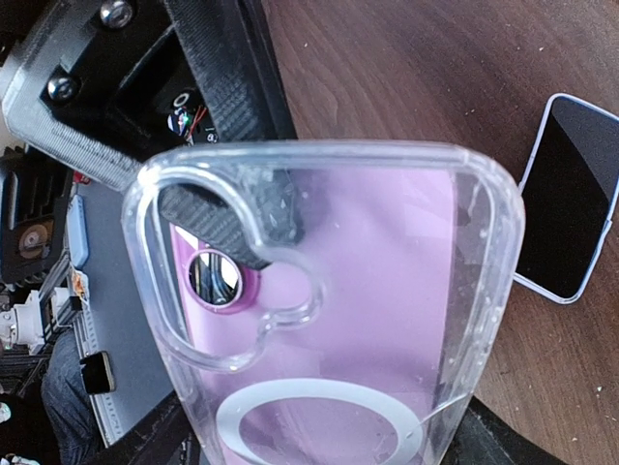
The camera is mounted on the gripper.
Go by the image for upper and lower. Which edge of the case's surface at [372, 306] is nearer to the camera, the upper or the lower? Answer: The upper edge.
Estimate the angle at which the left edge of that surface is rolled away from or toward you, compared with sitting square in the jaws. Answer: Away from me by 8°.
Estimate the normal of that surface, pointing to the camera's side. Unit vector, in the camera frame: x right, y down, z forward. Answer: (-0.15, 0.27, -0.95)
